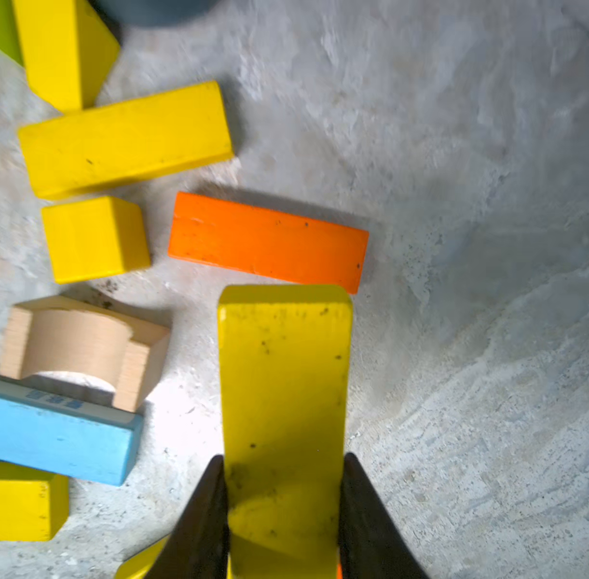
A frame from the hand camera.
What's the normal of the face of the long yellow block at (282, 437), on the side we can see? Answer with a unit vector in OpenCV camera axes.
x=0.07, y=0.22, z=-0.97
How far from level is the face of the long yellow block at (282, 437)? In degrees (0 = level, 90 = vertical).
6°
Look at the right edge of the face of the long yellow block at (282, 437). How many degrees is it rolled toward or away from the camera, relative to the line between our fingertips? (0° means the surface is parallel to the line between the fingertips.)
1° away
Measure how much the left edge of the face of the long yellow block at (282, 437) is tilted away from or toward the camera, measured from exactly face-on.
2° toward
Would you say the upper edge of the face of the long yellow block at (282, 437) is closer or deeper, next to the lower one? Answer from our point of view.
closer
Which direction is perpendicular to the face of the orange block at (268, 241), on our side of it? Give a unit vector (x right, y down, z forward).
x=0.09, y=0.11, z=-0.99
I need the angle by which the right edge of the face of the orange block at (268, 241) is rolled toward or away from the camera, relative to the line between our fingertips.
2° away
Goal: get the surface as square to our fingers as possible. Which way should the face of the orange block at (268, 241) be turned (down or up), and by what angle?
turn it 20° down
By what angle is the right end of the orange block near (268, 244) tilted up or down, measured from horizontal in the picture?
13° down
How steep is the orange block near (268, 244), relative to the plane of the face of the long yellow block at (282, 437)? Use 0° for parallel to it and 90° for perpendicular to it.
0°
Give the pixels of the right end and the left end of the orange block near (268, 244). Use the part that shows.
(363, 266) and (172, 221)
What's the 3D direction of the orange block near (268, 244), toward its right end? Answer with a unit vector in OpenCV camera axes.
x=0.97, y=0.21, z=0.12
